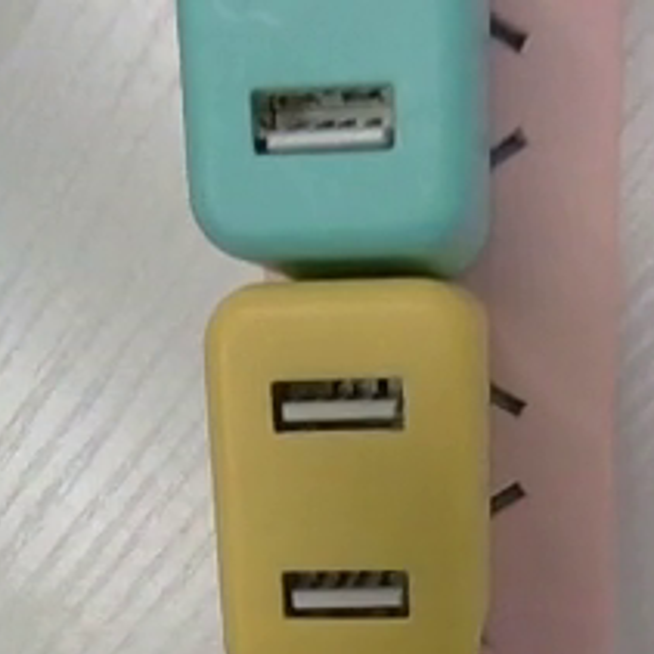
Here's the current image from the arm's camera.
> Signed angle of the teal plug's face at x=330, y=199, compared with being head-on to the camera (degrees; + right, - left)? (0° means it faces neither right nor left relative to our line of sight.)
-8
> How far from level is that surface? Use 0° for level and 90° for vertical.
1 degree
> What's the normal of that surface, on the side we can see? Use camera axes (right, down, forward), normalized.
(-0.15, 0.02, -0.99)
